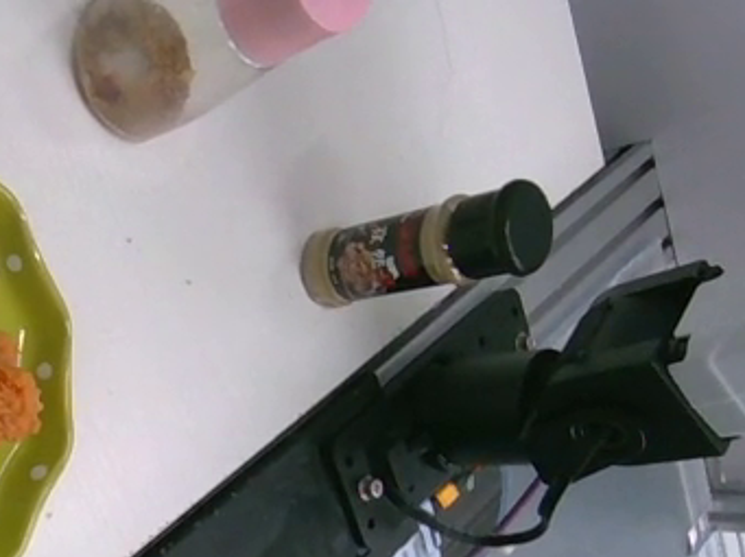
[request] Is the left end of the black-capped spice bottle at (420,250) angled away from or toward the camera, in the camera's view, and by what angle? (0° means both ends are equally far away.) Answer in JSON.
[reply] {"direction": "away", "degrees": 32}
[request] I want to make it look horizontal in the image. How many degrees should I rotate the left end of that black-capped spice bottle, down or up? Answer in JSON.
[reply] {"turn": "up", "degrees": 13}
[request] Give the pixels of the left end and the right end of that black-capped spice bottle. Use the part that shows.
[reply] (302,277) and (551,221)
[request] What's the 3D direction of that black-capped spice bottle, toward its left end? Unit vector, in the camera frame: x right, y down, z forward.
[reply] [-0.82, 0.14, 0.55]
